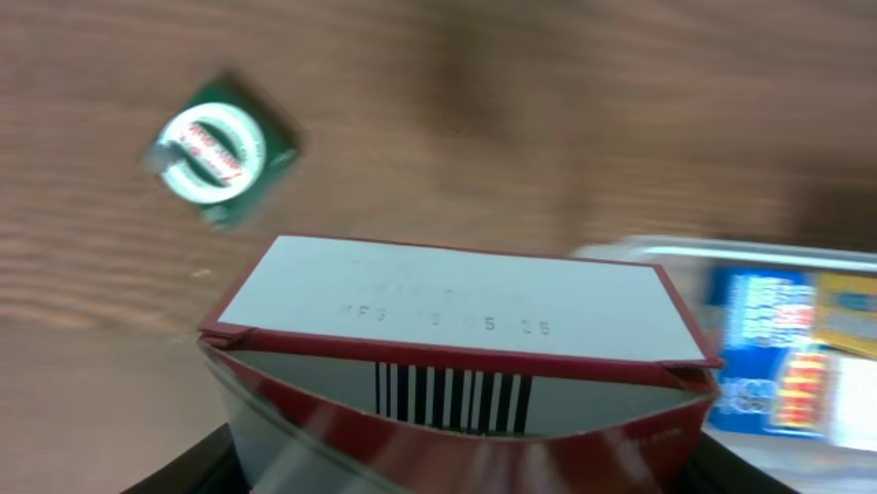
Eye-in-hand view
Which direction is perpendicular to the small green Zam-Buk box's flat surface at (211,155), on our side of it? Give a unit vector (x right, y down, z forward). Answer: (0.03, 0.05, -1.00)
